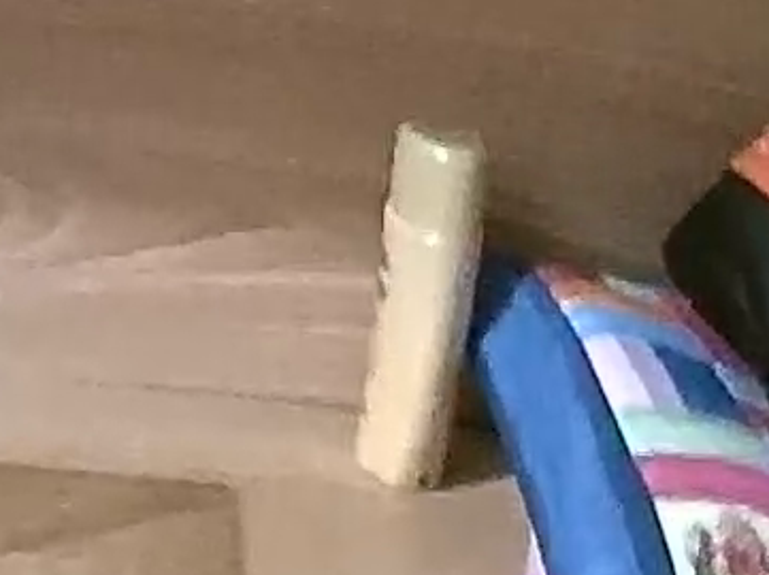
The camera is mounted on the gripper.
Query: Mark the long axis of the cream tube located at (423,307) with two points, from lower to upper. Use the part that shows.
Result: (398,485) and (440,130)
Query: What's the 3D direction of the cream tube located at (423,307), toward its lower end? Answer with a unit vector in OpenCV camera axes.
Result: x=-0.12, y=0.93, z=0.33
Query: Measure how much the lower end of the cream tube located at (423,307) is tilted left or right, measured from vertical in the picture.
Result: 7 degrees left
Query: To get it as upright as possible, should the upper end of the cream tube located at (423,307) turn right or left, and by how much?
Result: turn it 1 degree right
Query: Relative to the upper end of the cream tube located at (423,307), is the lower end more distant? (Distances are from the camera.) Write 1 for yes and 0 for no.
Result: 1
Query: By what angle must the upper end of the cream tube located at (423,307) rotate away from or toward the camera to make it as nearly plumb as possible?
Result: 0 degrees
